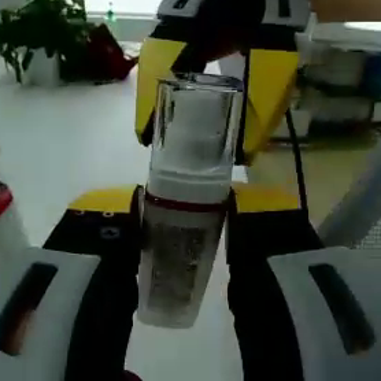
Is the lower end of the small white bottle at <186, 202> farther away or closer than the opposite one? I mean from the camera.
farther away
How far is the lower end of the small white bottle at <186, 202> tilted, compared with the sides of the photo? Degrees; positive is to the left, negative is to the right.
9
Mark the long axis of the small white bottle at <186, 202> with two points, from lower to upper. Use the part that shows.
<166, 326> and <203, 74>
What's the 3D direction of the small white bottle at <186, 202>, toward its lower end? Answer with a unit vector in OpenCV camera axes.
x=-0.12, y=0.90, z=0.42
